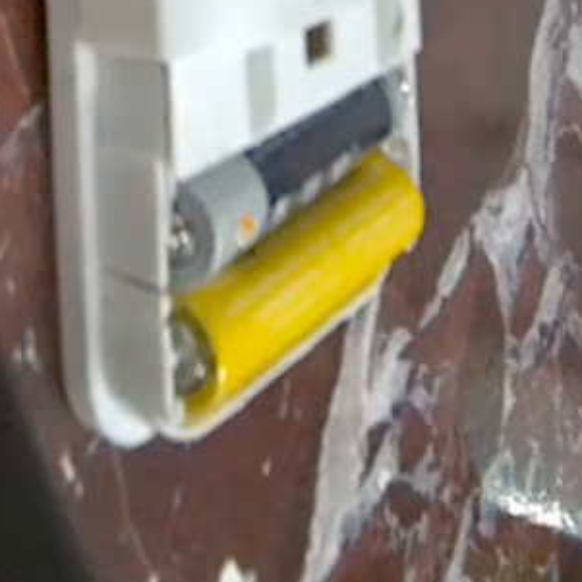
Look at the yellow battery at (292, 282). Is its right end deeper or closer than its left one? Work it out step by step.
Ends: right (417, 185); left (168, 378)
Axis, left to right (right, down, forward): [0.56, -0.41, 0.72]
Result: deeper
